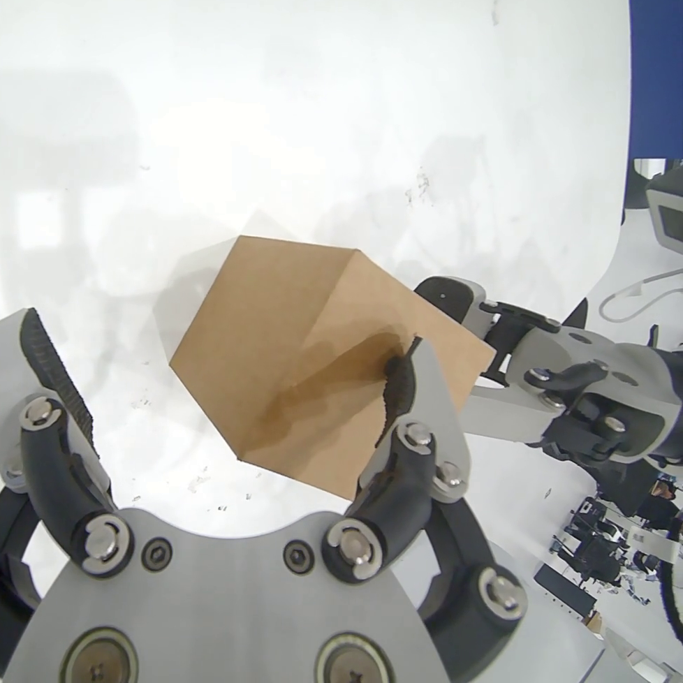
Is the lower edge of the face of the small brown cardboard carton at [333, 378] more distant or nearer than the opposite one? More distant.
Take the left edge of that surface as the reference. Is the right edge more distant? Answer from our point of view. Yes.
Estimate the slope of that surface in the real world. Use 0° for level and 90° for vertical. 9 degrees.
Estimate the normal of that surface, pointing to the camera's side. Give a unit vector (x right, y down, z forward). [0.59, 0.27, -0.76]
